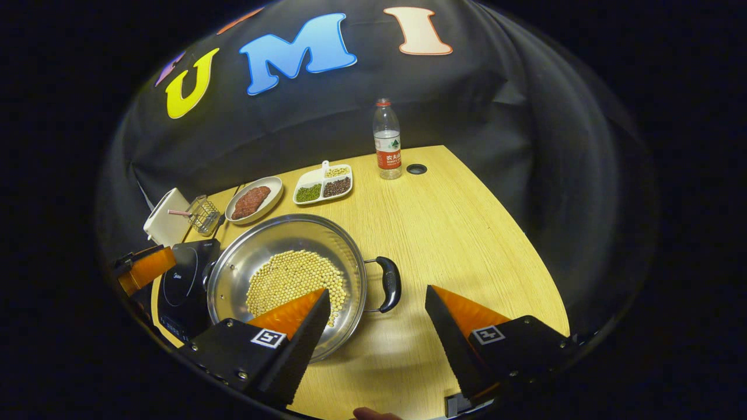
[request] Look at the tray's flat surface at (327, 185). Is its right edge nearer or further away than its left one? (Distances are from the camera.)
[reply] Nearer.
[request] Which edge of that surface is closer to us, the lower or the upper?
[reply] Lower.
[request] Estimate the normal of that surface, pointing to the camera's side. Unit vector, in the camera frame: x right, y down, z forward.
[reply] [-0.15, -0.70, -0.70]
